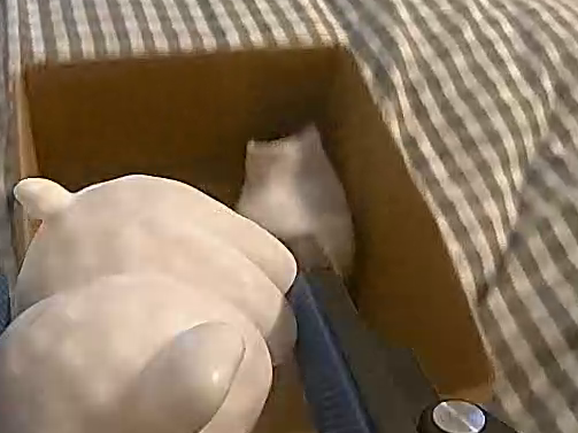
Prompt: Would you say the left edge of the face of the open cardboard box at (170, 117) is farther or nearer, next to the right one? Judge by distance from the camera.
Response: Nearer.

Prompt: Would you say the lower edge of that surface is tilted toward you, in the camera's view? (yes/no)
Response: No.

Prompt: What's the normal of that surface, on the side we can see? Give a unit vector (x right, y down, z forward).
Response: (0.26, 0.76, -0.60)

